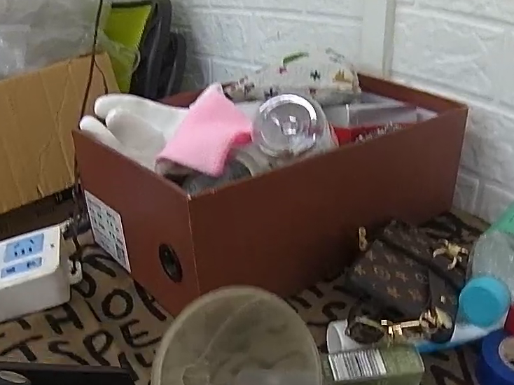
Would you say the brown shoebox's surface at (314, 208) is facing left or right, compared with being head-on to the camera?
Right
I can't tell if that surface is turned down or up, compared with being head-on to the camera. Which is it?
Down
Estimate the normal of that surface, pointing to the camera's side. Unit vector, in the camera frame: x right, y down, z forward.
x=0.63, y=0.36, z=-0.69
